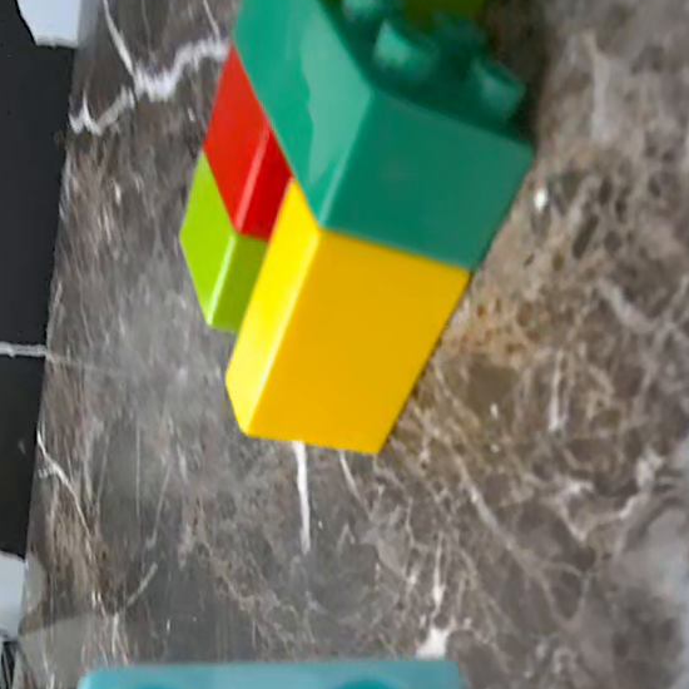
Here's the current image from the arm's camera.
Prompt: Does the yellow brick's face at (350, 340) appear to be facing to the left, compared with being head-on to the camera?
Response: Nope

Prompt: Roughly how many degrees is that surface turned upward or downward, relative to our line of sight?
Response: Downward by 37 degrees

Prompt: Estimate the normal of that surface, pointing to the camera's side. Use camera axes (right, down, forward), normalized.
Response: x=0.28, y=0.58, z=-0.76

